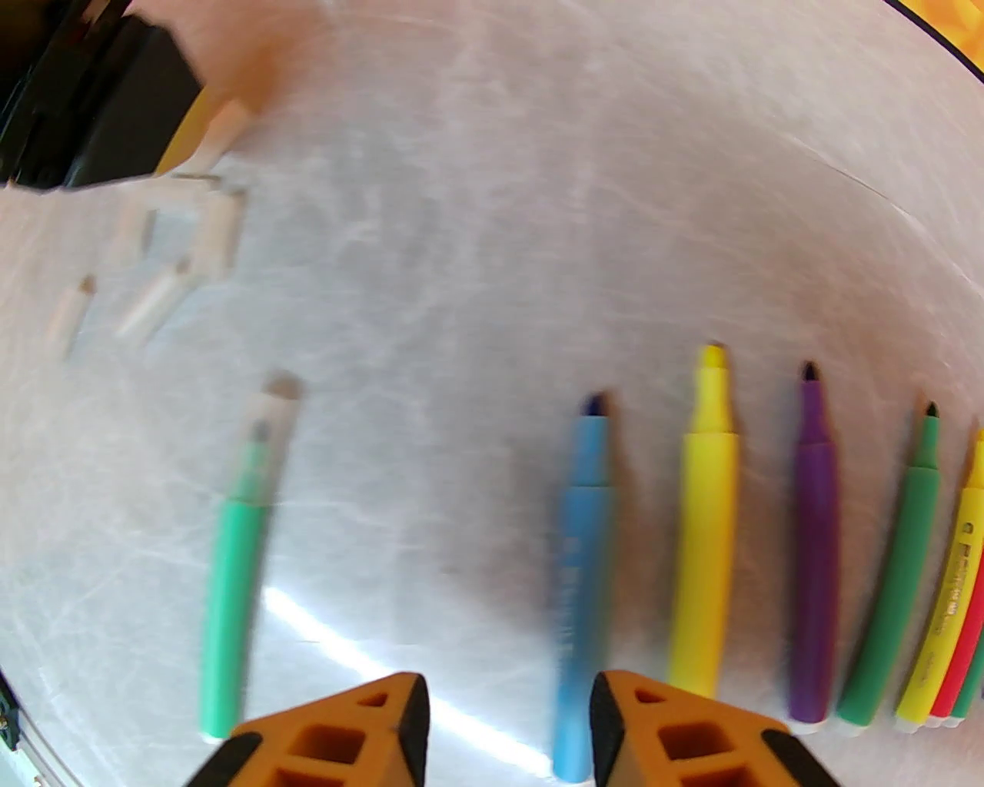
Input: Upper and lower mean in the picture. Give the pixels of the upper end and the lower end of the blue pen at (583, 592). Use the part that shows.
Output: (591, 394) and (564, 782)
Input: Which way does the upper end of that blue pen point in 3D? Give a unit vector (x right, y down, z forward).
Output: (0.05, -0.98, 0.20)
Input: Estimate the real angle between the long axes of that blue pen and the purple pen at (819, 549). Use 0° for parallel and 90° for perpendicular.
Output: 4°
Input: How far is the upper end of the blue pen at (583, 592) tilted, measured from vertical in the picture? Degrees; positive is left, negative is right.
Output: -4
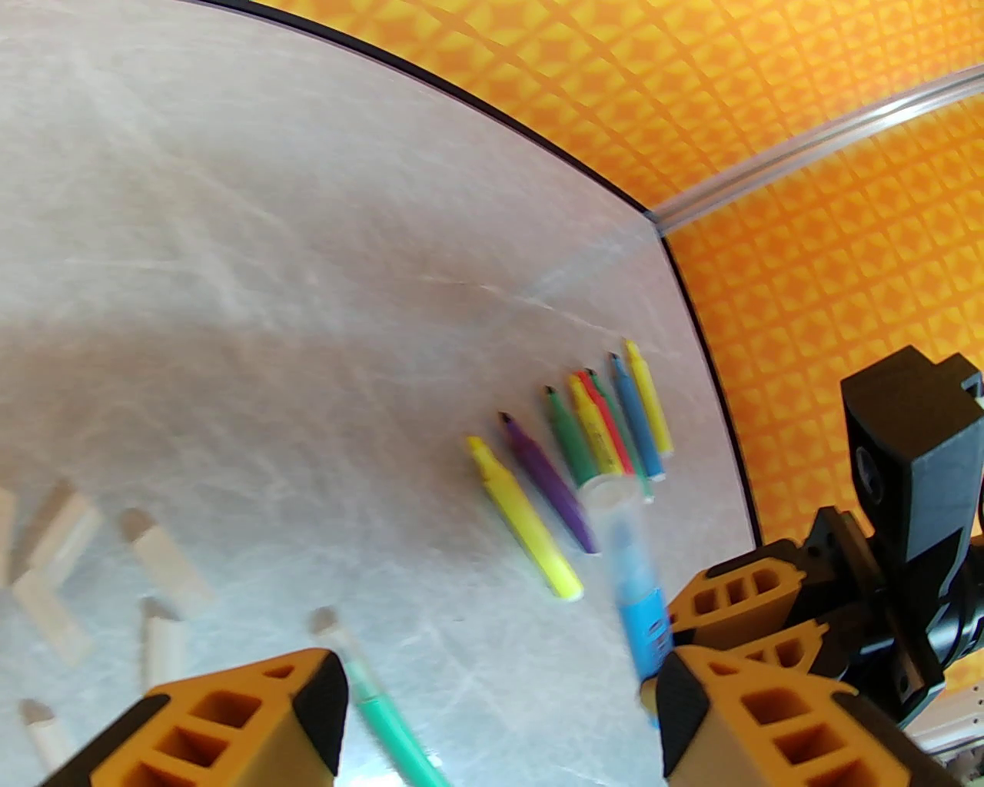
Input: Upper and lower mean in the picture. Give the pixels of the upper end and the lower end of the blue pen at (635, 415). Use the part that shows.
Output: (612, 352) and (657, 479)
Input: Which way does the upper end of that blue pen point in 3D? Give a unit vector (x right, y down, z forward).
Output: (-0.31, -0.93, 0.17)
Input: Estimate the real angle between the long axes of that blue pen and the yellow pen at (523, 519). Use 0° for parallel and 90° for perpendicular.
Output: 21°
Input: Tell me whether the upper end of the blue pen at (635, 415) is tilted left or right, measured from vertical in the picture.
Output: Left
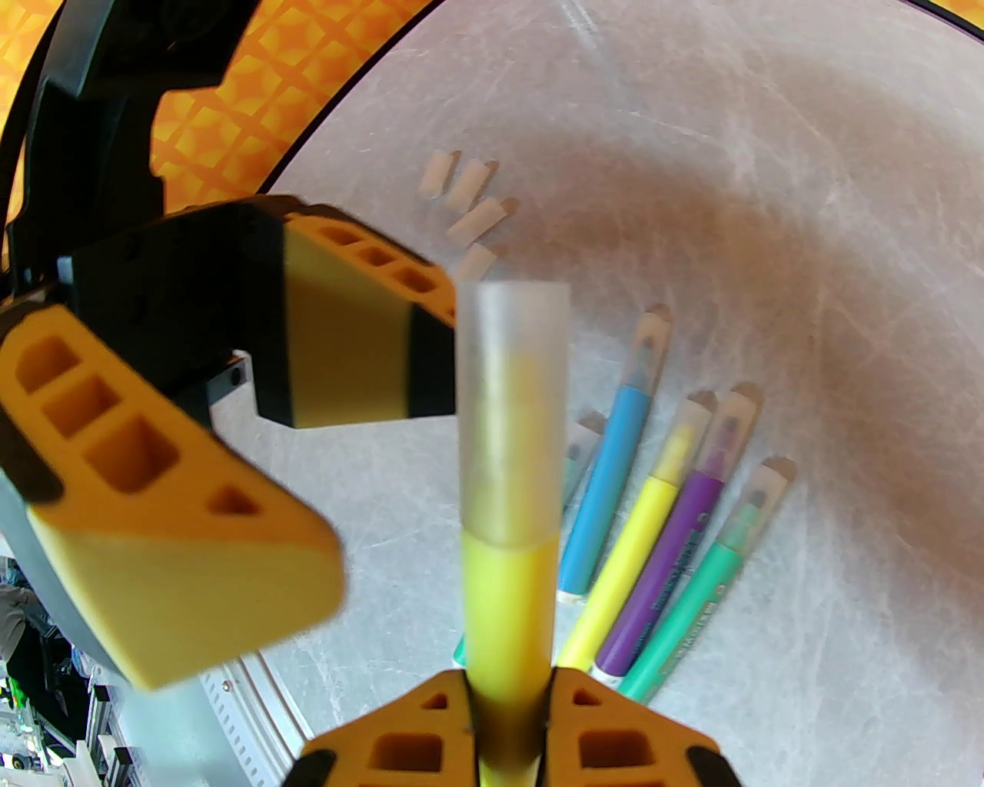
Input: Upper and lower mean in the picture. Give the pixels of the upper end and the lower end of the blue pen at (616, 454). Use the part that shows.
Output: (660, 304) and (564, 602)
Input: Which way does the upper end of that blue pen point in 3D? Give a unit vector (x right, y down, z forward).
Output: (0.35, -0.91, 0.22)
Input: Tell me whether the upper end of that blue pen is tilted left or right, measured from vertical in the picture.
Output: Right
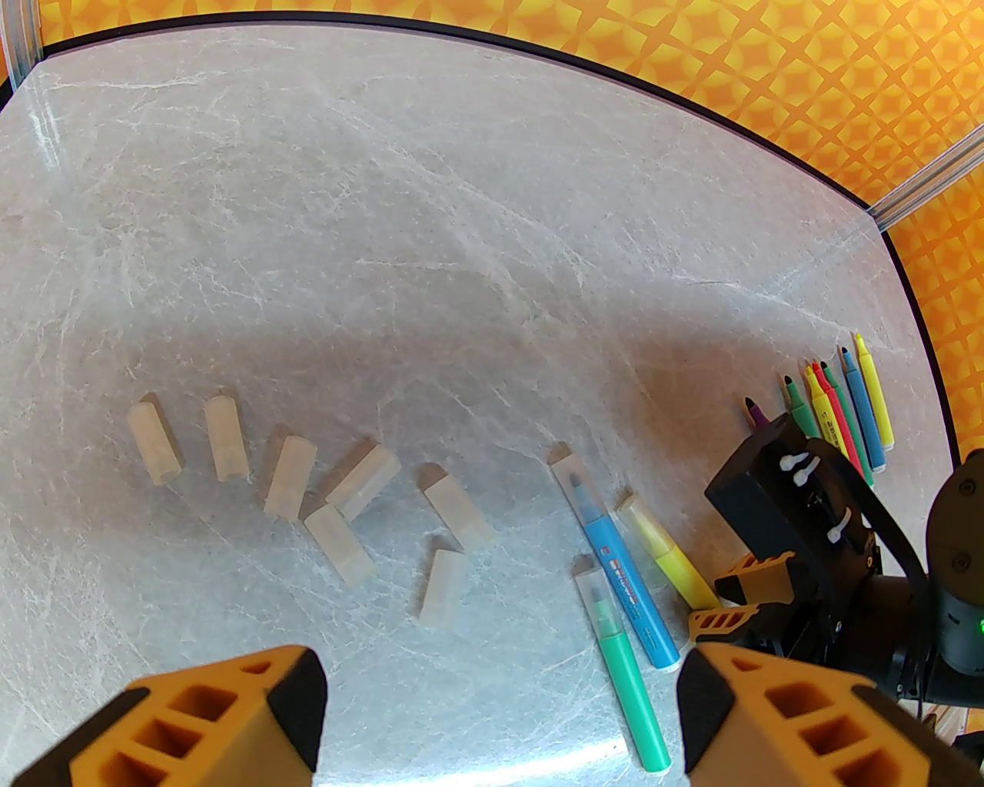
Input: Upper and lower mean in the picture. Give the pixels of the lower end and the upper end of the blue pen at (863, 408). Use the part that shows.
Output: (880, 471) and (842, 346)
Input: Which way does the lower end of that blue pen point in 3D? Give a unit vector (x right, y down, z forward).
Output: (0.21, 0.93, -0.29)
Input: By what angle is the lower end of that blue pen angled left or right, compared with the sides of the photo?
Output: Right by 17°
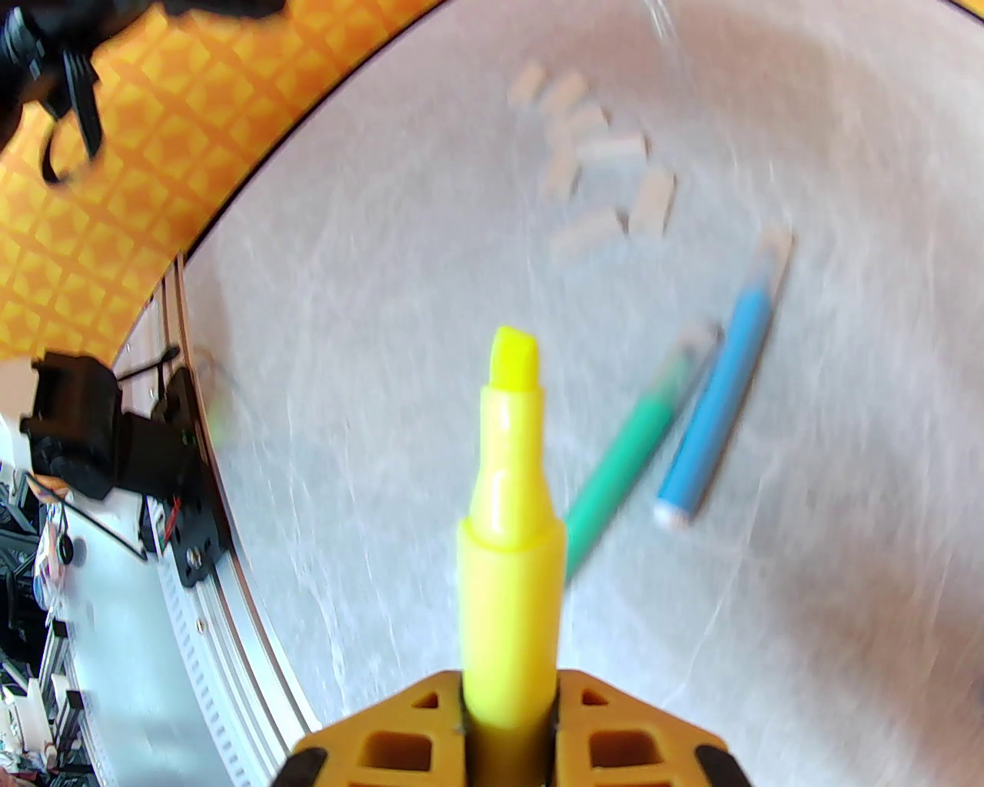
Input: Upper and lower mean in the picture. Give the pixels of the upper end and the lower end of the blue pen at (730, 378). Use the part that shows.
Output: (779, 228) and (666, 526)
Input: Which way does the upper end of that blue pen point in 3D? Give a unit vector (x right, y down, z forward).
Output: (0.48, -0.86, 0.20)
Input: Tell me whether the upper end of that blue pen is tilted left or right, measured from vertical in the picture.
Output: Right
